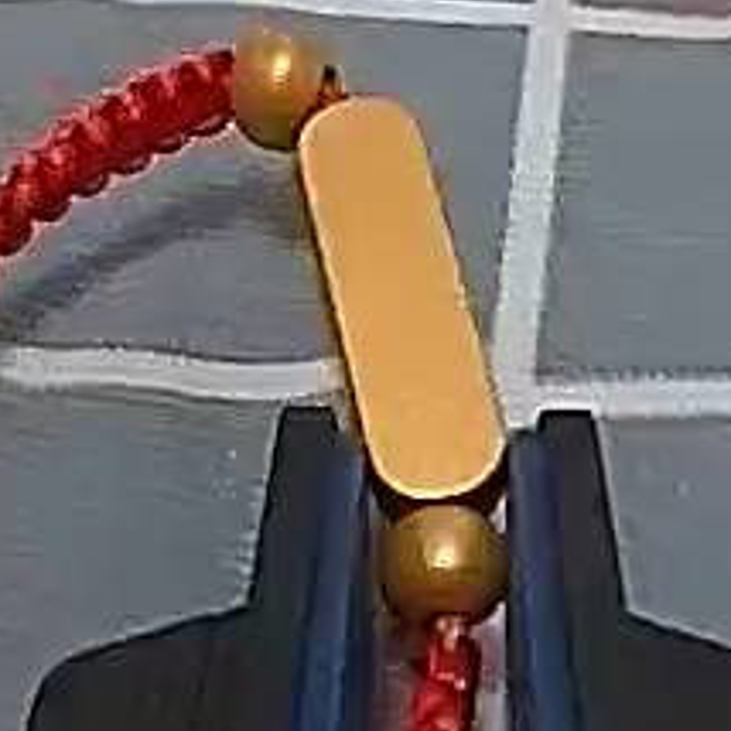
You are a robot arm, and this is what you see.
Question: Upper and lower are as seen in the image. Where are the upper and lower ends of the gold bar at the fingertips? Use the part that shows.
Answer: (342,98) and (453,509)

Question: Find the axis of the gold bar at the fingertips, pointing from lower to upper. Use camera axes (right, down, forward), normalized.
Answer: x=-0.17, y=-0.70, z=0.69

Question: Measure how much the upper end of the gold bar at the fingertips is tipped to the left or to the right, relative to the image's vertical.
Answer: 15° left

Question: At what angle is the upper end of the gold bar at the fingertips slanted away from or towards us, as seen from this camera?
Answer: 46° away

